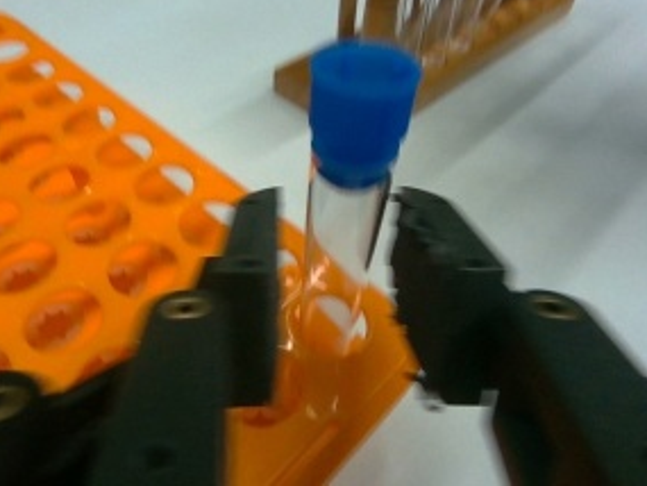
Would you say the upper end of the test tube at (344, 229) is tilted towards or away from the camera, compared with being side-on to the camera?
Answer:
towards
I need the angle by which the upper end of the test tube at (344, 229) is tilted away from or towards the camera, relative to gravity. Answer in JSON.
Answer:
{"direction": "away", "degrees": 2}
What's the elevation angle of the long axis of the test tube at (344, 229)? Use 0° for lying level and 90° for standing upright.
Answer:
88 degrees
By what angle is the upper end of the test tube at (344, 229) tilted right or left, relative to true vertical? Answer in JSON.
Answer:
{"direction": "left", "degrees": 1}
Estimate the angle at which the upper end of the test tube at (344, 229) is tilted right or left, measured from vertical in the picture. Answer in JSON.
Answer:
{"direction": "right", "degrees": 9}
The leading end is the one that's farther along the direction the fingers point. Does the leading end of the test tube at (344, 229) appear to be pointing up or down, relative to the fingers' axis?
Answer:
down
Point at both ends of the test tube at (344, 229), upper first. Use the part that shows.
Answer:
(371, 43) and (315, 416)
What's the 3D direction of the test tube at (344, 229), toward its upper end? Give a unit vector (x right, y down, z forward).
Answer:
(0.08, -0.68, -0.73)
